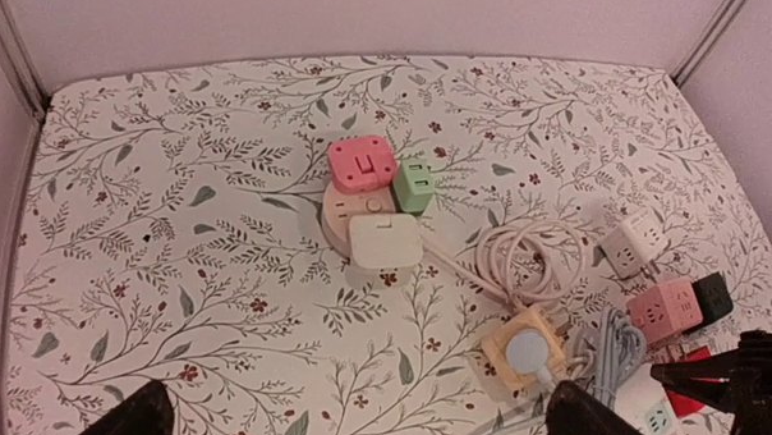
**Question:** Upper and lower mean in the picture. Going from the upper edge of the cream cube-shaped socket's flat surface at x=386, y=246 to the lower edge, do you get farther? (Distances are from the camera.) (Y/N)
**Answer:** N

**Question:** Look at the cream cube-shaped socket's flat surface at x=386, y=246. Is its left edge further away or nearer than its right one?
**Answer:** Nearer

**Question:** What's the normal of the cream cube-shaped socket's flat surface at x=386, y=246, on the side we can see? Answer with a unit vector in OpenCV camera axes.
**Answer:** (0.19, -0.47, -0.86)

